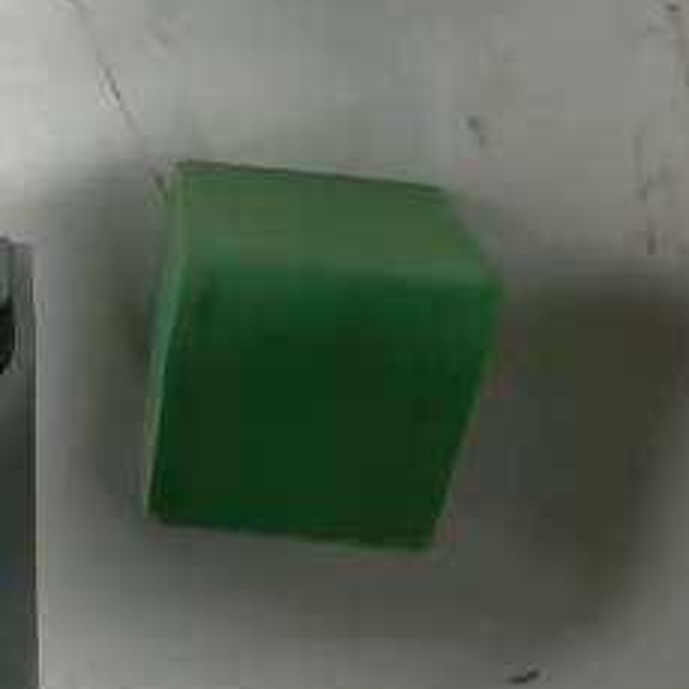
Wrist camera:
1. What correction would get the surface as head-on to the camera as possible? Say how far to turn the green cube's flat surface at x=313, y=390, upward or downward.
turn it up by 26°
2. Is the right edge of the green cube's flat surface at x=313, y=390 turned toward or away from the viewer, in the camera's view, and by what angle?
away by 8°
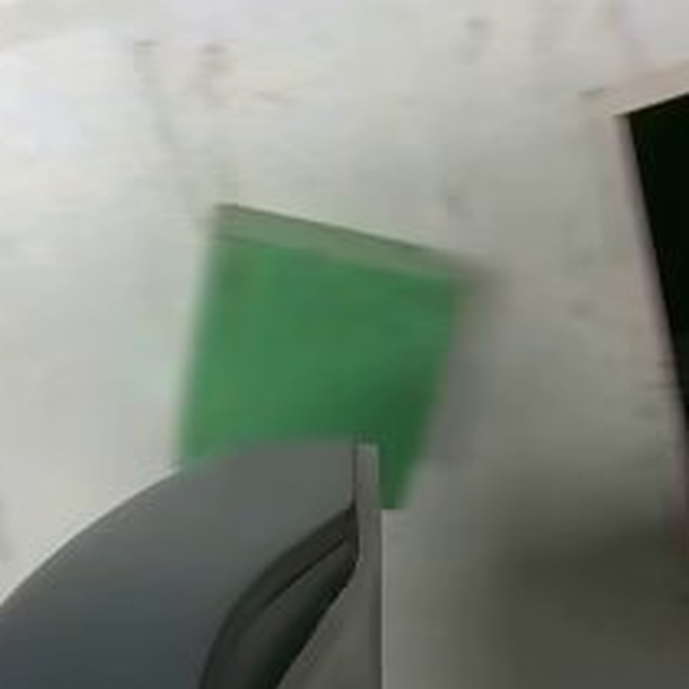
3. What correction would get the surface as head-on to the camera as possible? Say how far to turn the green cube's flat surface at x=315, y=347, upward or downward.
turn it up by 11°
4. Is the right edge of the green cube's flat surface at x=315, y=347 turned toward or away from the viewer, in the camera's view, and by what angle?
away by 6°
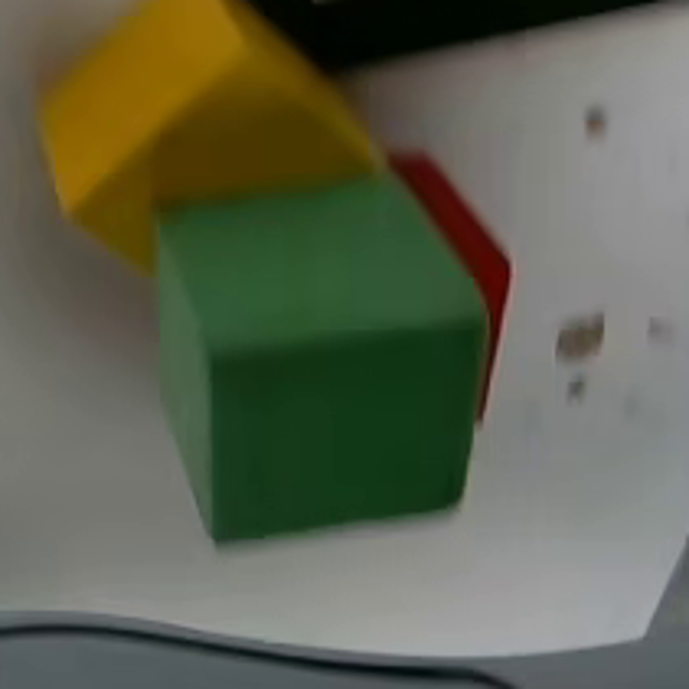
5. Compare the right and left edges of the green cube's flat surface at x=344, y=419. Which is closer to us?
left
